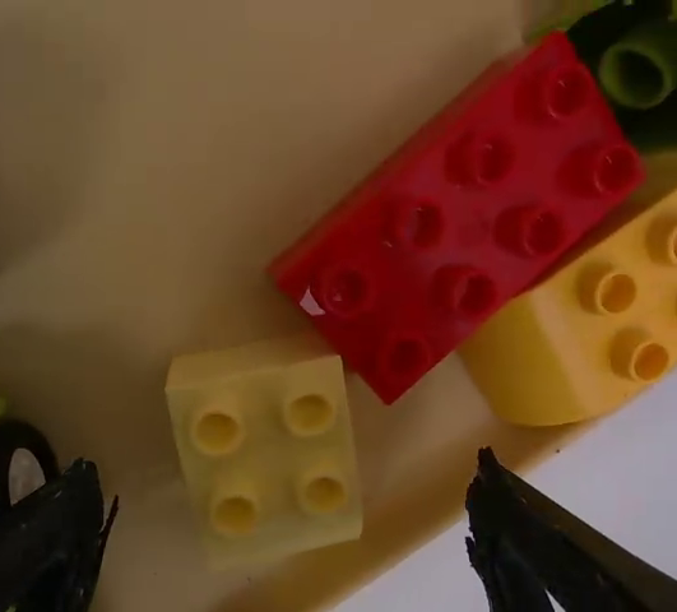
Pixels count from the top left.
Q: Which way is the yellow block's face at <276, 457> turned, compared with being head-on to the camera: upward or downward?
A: down
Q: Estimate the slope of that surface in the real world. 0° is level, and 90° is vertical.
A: 3 degrees
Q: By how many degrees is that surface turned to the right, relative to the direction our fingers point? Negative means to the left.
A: 6
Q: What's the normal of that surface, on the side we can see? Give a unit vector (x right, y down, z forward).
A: [0.21, 0.15, -0.97]
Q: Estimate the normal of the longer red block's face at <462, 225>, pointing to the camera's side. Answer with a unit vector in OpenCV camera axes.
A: [0.19, 0.14, -0.97]
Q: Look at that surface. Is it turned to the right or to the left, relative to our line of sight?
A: right
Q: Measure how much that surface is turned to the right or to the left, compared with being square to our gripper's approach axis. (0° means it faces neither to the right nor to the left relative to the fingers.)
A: 5 degrees right
